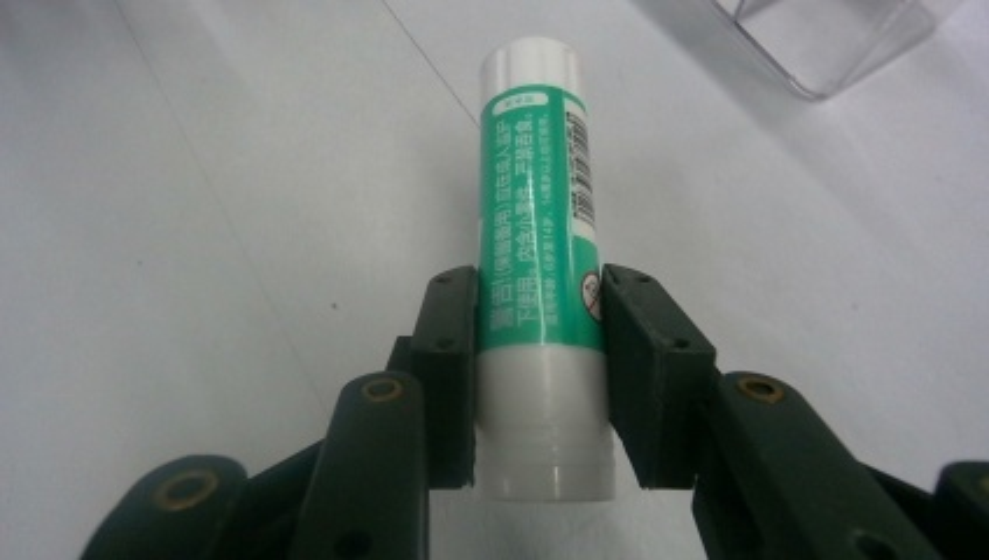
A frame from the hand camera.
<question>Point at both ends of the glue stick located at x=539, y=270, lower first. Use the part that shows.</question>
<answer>x=544, y=500 and x=533, y=37</answer>
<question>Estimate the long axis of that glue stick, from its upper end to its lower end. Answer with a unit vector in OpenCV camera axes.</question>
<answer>x=0.00, y=0.97, z=-0.23</answer>
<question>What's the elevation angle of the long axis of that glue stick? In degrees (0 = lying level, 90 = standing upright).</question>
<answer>3 degrees</answer>
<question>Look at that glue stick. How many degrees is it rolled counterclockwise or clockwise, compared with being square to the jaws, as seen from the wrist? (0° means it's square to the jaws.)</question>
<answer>0 degrees</answer>
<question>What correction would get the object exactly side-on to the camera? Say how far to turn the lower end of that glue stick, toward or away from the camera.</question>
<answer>Turn it 17 degrees away from the camera</answer>
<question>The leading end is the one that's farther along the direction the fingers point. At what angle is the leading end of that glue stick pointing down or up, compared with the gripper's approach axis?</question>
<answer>59 degrees up</answer>
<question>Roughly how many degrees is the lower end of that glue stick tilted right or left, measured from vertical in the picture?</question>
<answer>1 degree right</answer>
